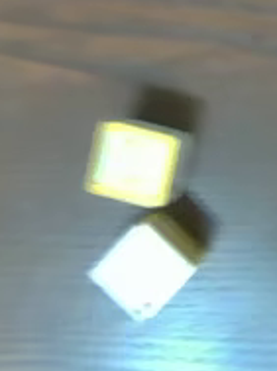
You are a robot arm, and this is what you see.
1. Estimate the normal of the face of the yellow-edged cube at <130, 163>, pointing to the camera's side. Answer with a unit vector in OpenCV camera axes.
[-0.25, 0.19, -0.95]
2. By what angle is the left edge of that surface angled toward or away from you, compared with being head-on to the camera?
16 deg away
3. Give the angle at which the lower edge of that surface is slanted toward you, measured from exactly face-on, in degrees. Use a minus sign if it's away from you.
-9
